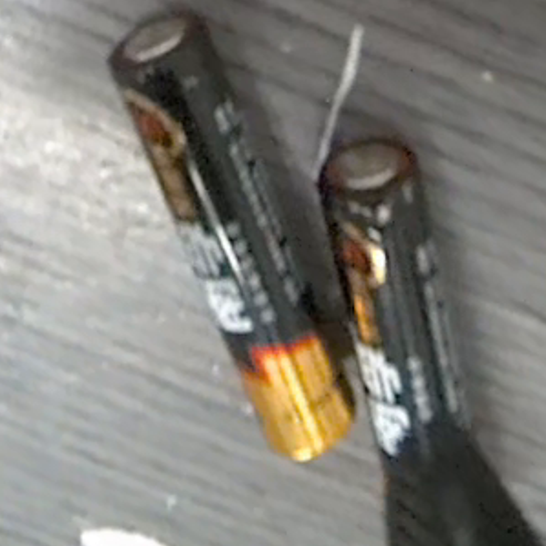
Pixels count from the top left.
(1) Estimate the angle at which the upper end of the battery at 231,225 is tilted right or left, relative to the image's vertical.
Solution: 21° left
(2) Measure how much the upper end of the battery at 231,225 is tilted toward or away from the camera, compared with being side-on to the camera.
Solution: 31° toward
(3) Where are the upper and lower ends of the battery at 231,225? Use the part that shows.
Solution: 152,18 and 319,455
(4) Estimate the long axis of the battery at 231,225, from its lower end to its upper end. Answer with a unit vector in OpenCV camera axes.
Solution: (-0.33, -0.78, -0.53)
